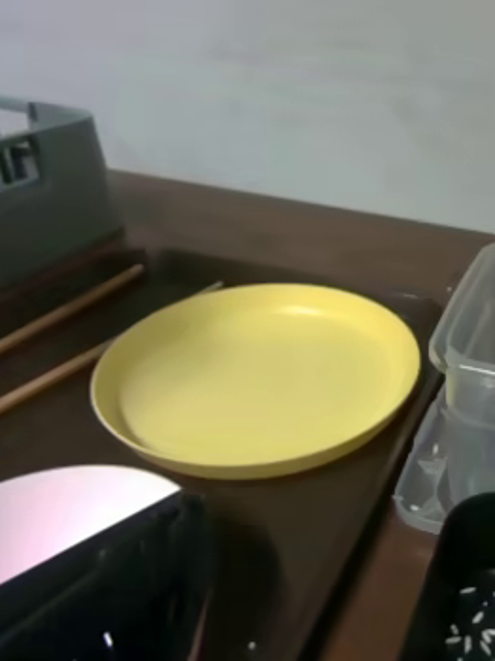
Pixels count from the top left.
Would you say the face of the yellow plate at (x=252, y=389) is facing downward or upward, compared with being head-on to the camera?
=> up
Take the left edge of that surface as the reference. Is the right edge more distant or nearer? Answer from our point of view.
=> nearer
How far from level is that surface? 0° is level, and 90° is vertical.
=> 1 degree
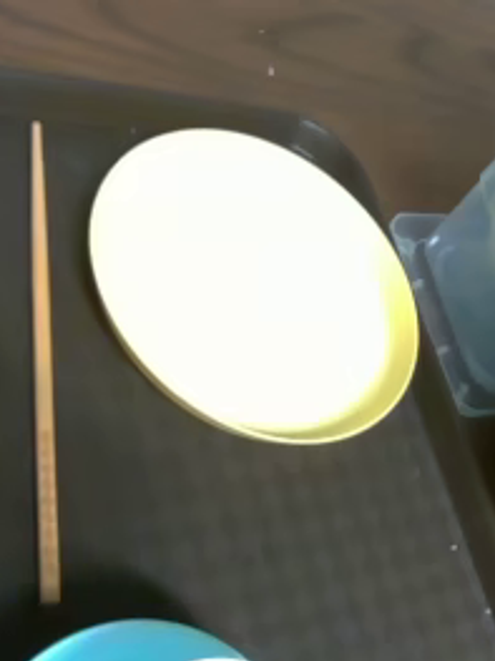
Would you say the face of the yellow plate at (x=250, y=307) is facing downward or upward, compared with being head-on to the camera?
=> up
